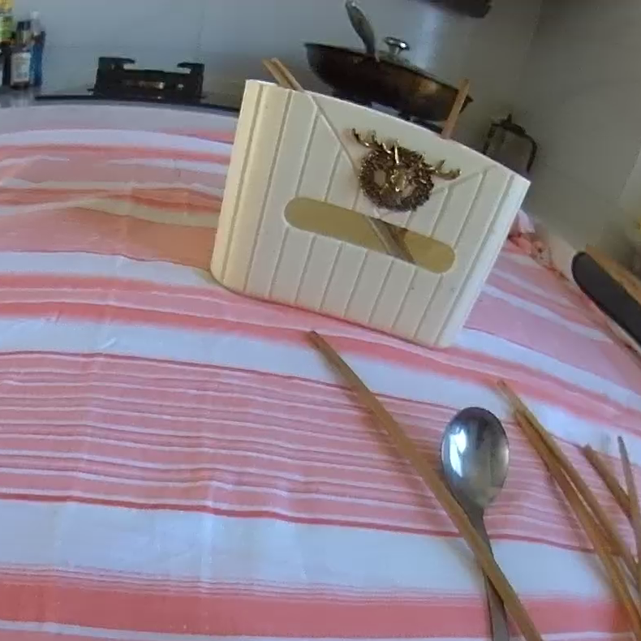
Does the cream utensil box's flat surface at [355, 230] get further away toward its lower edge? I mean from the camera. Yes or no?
yes

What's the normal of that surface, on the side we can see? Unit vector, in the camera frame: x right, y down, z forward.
(0.04, 0.48, -0.88)

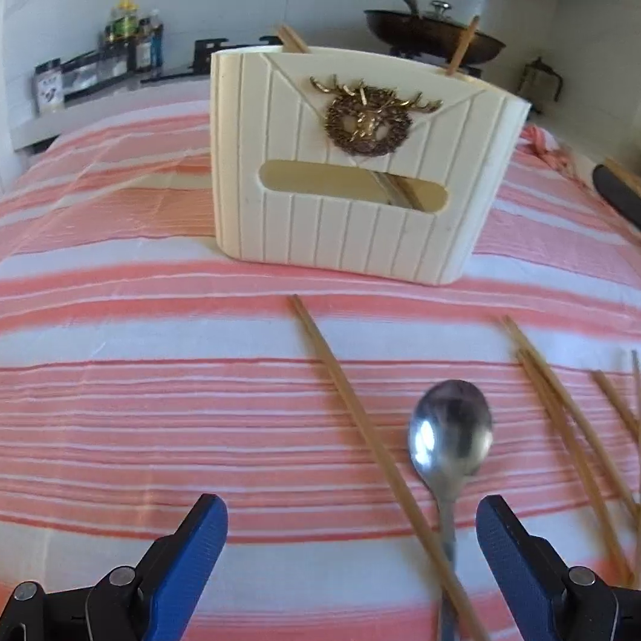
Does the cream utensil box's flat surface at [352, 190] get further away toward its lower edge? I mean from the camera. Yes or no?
yes

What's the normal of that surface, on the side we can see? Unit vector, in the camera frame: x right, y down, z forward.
(-0.10, 0.70, -0.71)

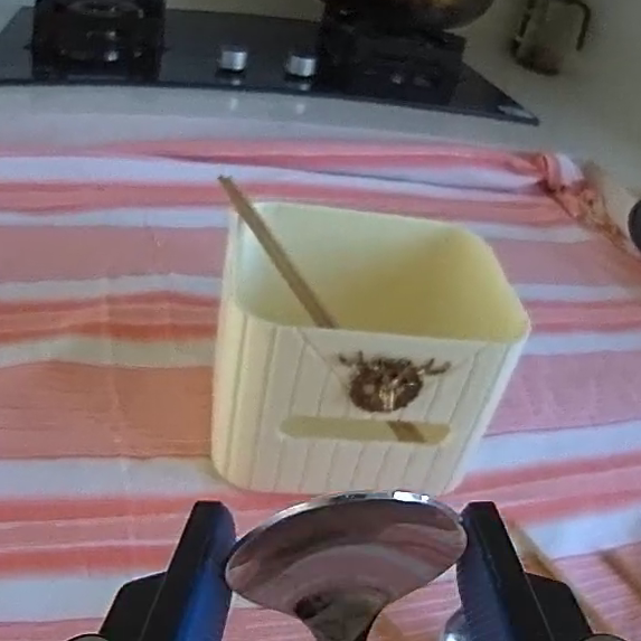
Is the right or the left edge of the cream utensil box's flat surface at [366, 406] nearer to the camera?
the left edge

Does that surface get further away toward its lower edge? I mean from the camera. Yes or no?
yes

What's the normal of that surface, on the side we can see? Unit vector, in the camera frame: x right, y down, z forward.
(0.08, 0.61, -0.79)

